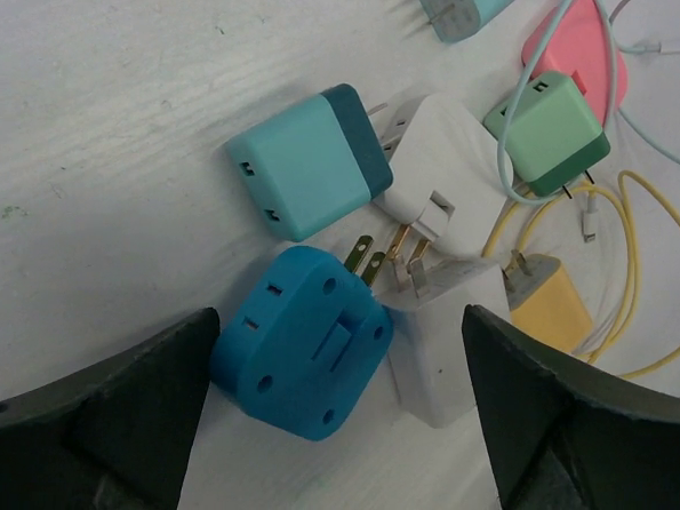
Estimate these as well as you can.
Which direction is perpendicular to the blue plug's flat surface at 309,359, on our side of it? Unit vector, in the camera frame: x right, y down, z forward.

x=0.64, y=0.24, z=-0.73

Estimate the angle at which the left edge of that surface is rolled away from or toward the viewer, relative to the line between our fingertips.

Toward by 42 degrees

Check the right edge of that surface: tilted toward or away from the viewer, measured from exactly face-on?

Away

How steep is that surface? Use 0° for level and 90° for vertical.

15 degrees

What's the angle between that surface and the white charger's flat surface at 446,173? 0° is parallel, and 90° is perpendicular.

16 degrees

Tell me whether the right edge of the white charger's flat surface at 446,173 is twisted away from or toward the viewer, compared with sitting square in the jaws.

Away

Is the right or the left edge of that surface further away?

Right

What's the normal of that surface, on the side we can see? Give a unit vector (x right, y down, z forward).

x=0.45, y=0.11, z=-0.88

